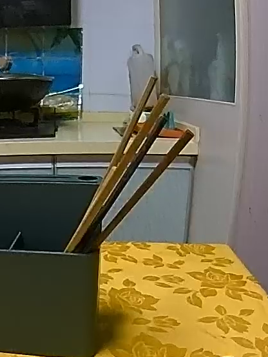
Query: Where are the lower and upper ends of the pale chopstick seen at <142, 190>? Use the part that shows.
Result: <92, 249> and <191, 131>
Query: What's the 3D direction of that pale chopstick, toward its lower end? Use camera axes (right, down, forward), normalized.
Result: (-0.59, 0.72, 0.36)
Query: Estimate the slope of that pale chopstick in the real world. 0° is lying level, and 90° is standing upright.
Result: 54 deg
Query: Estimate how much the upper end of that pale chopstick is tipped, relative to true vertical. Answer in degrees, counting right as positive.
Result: 35
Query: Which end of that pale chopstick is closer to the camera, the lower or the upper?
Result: upper
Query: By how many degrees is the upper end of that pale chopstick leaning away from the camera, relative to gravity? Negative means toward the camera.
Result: -12
